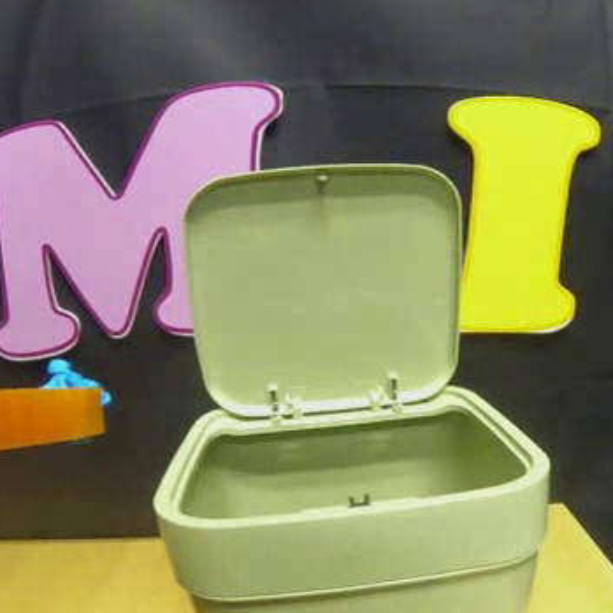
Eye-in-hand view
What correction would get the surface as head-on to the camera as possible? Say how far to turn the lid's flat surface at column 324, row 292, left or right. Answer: Turn it left by 4 degrees.
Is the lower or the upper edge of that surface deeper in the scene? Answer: Lower.
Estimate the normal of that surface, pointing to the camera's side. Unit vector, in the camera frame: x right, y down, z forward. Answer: x=0.04, y=0.22, z=-0.98
